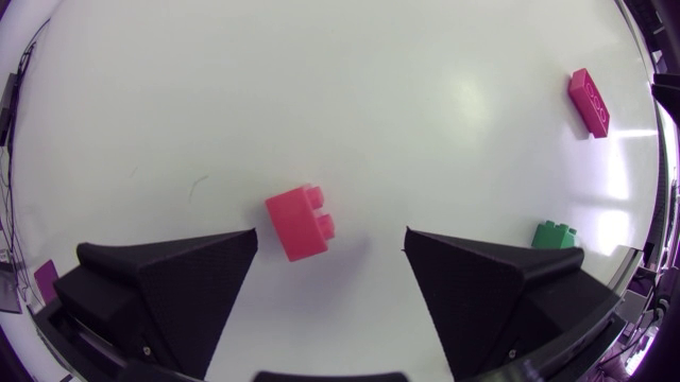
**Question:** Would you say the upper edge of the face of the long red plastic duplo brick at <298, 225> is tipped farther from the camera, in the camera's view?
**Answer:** nope

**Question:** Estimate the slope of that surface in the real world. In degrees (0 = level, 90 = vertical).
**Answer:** 1 degree

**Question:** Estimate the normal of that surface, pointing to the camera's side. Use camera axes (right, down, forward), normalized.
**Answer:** x=0.00, y=0.10, z=-1.00

